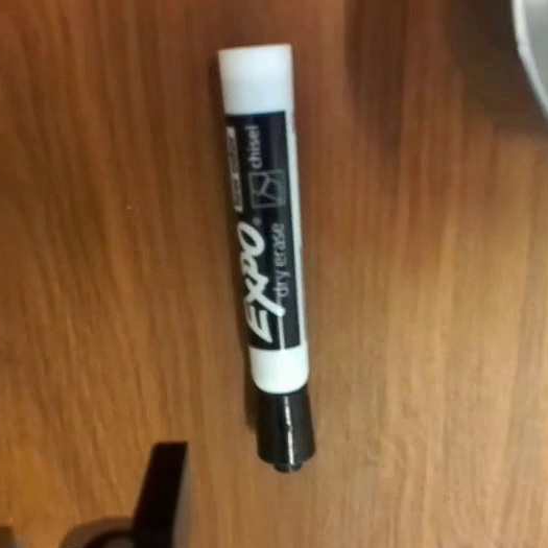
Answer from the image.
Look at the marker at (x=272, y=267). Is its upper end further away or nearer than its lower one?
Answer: Nearer.
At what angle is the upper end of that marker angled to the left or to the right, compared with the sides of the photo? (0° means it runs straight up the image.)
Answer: 4° to the left.
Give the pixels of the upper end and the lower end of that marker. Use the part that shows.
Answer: (x=255, y=46) and (x=287, y=472)
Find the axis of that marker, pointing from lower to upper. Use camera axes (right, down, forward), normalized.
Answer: x=-0.07, y=-0.95, z=-0.29
